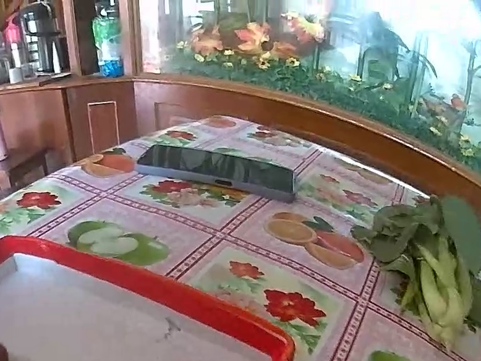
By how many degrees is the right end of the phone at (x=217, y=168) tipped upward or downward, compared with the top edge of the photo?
down by 12 deg

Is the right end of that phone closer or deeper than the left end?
closer

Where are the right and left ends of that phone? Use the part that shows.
(x=297, y=189) and (x=136, y=155)

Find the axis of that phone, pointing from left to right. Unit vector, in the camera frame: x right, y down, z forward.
x=0.97, y=0.22, z=-0.10

